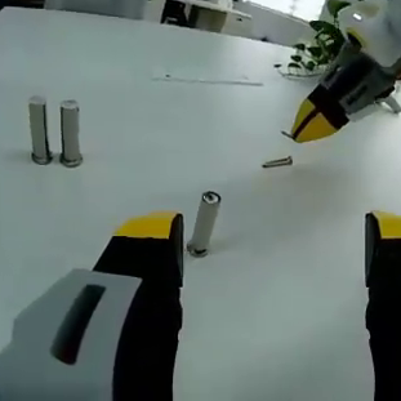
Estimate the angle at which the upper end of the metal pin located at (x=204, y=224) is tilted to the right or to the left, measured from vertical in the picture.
15 degrees to the right
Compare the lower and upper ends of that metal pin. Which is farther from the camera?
the lower end
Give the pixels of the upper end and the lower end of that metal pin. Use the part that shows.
(x=213, y=192) and (x=195, y=256)
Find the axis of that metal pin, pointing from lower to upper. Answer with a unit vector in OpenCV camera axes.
x=0.19, y=-0.72, z=-0.67
